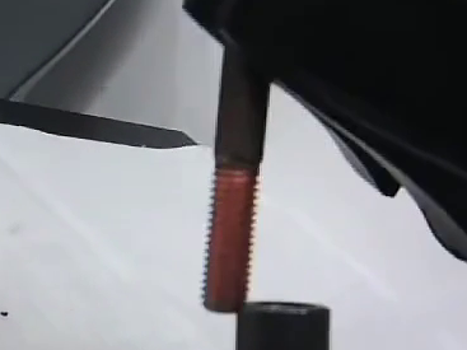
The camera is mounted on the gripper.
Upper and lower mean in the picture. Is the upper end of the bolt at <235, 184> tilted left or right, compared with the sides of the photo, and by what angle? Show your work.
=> Ends: upper <249, 51>; lower <222, 311>
Result: right by 6 degrees
